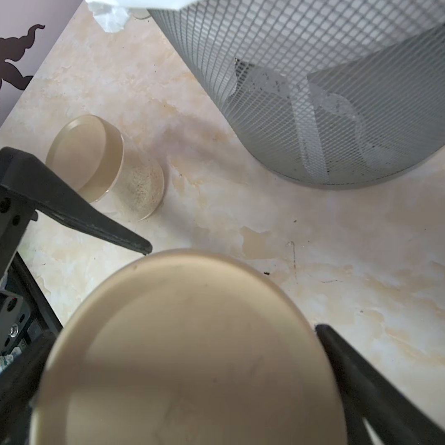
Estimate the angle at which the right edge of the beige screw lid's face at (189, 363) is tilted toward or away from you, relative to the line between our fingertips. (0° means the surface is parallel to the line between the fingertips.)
Toward by 2°

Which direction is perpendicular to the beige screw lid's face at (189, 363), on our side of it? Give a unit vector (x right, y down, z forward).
(0.09, -0.21, -0.97)

